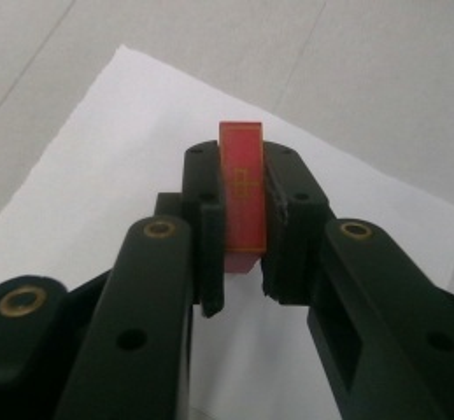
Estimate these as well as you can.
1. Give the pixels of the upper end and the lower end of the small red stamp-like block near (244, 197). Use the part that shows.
(239, 122) and (249, 272)
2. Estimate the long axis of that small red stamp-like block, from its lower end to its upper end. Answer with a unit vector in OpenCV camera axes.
x=-0.06, y=-0.97, z=0.23
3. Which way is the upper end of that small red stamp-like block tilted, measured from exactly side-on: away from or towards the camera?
Away
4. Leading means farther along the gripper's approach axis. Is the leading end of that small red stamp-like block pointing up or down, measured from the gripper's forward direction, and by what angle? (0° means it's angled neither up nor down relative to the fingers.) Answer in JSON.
{"direction": "up", "degrees": 59}
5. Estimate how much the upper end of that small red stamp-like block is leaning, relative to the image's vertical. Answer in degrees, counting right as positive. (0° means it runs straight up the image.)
-4
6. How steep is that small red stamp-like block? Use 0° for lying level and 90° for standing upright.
1 degree
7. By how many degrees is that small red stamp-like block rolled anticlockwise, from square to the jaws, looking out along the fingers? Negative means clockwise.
3
